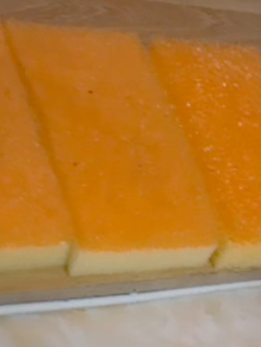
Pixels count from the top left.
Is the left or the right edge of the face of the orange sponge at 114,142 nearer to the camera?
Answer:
left
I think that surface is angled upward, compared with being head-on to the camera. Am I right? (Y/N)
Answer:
Y
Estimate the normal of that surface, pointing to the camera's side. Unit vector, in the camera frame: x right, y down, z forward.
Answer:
x=0.38, y=-0.70, z=-0.60
